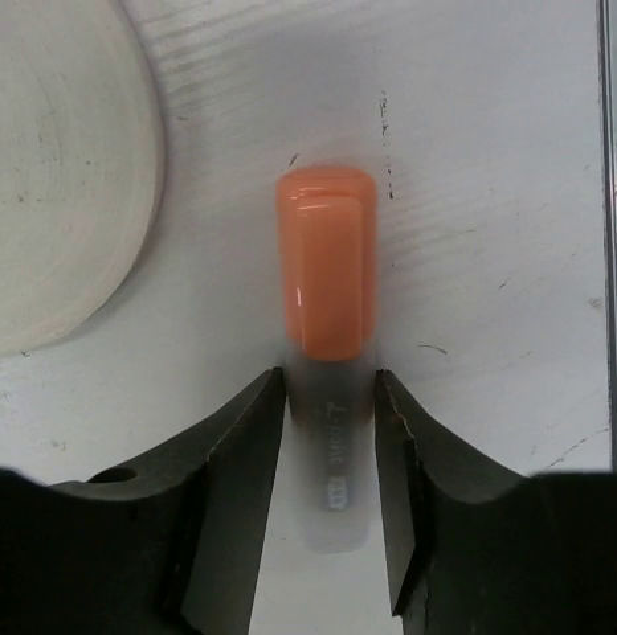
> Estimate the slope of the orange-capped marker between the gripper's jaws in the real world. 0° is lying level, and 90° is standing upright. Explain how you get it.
Ends: upper (325, 167); lower (334, 550)
Axis, lower to upper (right, down, forward): x=-0.04, y=-0.87, z=-0.50
Up: x=0.04, y=0.42, z=-0.91
Result: 5°
